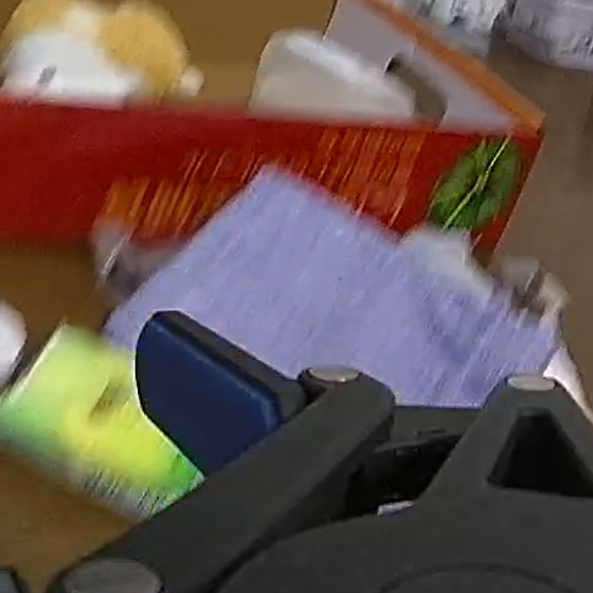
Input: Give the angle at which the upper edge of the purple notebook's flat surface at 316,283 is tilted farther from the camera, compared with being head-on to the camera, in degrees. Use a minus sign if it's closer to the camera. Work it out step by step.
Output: Normal (right, down, forward): (-0.06, -0.56, -0.82)
Result: 35
